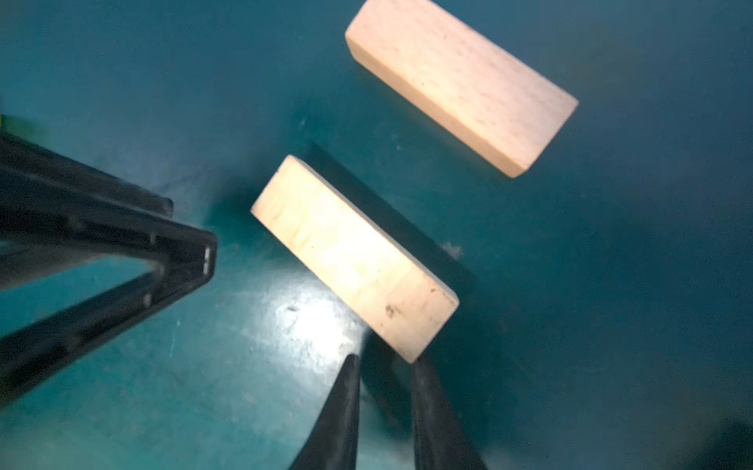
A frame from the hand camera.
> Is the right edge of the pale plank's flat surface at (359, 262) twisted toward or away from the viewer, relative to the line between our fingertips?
toward
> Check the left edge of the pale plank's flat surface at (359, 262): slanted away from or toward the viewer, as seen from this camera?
away
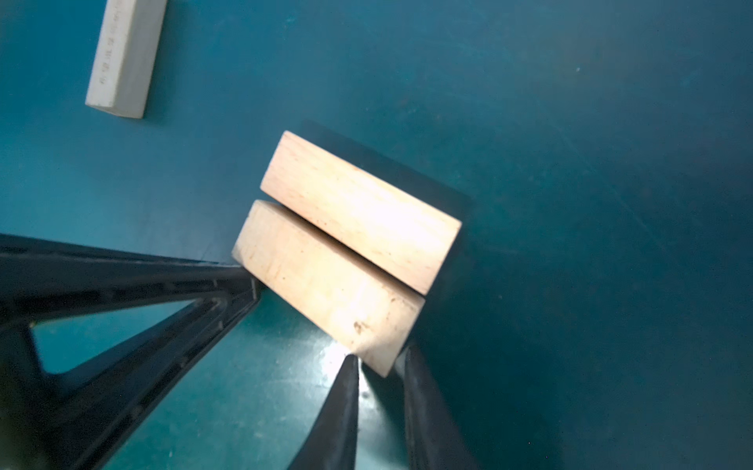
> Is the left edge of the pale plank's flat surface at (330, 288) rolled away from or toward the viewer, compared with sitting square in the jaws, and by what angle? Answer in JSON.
{"direction": "away", "degrees": 17}
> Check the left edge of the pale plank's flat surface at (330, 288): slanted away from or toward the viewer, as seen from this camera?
away
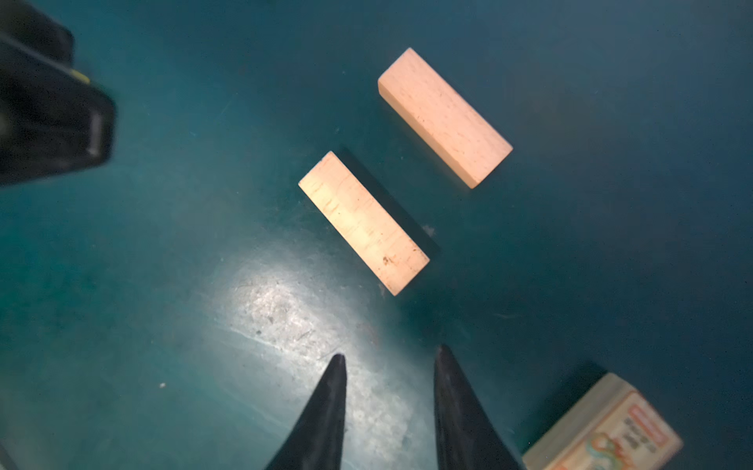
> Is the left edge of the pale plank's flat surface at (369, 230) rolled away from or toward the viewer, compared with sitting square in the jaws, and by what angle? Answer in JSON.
{"direction": "away", "degrees": 3}
